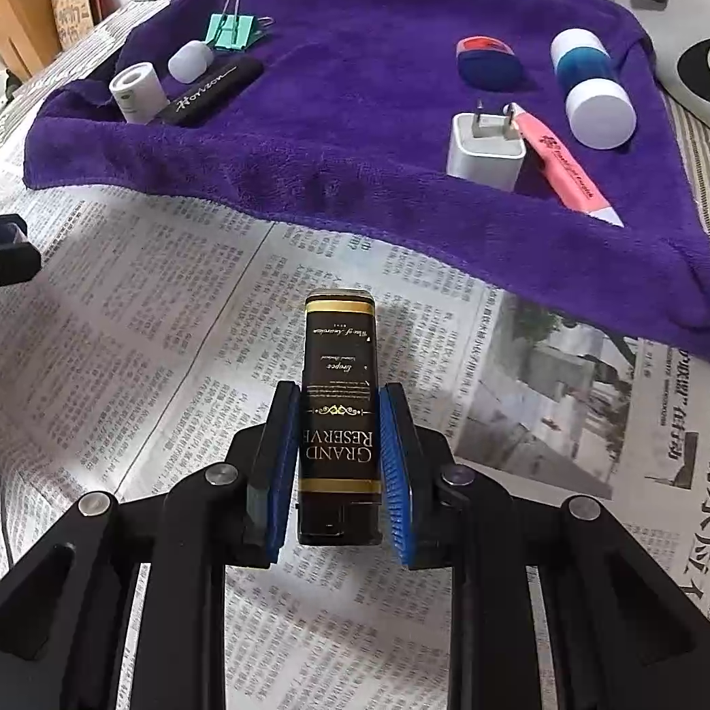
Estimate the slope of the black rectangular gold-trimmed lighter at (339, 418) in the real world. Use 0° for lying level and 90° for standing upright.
1 degree
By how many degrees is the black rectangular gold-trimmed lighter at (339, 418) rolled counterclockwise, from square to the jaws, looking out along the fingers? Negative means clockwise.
-1
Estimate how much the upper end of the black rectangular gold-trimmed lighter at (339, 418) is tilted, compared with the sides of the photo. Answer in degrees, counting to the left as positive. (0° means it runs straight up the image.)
-1
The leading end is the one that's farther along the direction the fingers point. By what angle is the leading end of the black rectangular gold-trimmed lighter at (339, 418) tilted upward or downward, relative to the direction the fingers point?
Upward by 46 degrees
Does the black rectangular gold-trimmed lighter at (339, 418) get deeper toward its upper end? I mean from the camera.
Yes
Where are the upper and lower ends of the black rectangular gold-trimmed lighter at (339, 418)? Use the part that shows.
(341, 289) and (336, 546)
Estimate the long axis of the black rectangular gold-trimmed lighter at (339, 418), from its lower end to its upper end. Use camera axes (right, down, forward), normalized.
(0.00, -0.94, 0.35)
